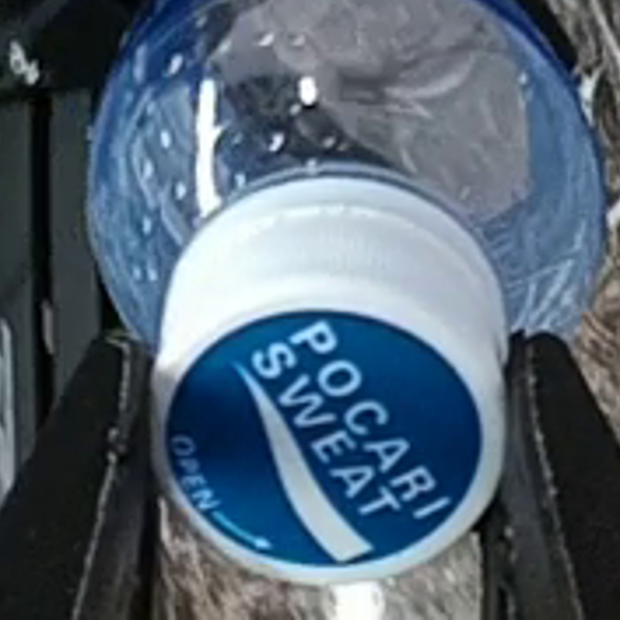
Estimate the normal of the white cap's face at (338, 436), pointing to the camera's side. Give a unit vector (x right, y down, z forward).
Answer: x=0.00, y=0.50, z=-0.87
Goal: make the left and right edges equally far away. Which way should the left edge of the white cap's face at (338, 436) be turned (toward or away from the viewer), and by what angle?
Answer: turn it away from the viewer by 1 deg
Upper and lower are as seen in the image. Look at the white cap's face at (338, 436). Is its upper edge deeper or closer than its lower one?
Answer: closer
